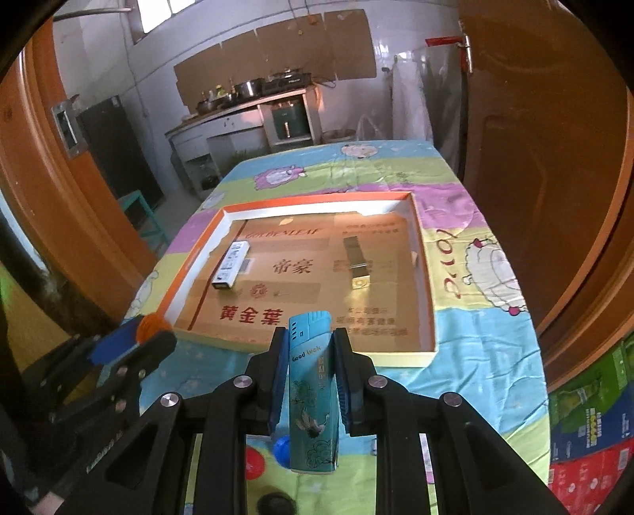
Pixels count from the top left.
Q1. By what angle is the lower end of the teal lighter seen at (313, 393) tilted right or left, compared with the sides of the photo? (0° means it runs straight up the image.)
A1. right by 3 degrees

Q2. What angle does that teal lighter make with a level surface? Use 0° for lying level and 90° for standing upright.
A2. 15 degrees

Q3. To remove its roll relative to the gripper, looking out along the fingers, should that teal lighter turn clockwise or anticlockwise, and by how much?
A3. turn it clockwise by 4 degrees

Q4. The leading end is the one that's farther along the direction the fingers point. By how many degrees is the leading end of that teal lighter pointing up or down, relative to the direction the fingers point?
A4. up by 48 degrees

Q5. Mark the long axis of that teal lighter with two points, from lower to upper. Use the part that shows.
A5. (317, 473) and (309, 311)

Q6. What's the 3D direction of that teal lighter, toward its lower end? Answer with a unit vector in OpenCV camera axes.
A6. [0.06, 0.86, -0.51]

